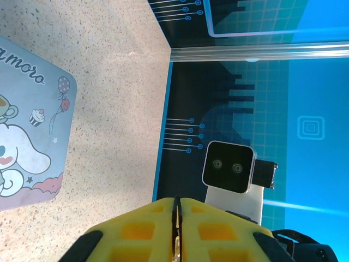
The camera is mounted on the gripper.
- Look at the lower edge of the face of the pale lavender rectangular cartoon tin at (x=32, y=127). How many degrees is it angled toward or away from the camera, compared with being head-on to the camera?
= Away by 5 degrees.
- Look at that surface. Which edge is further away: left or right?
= Right.
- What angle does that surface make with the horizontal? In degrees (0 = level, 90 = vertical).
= 1 degree.
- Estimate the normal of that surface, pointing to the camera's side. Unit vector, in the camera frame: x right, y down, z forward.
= [0.96, 0.07, -0.27]
